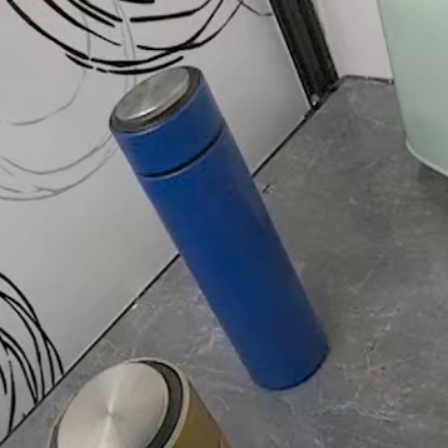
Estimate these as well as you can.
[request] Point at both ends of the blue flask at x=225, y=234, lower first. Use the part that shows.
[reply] x=302, y=380 and x=144, y=79
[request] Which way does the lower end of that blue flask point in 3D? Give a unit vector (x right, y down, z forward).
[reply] x=0.41, y=0.74, z=0.53
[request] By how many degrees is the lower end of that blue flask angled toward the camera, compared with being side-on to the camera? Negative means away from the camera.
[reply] -34
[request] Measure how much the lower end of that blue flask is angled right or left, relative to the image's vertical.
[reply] 28 degrees right
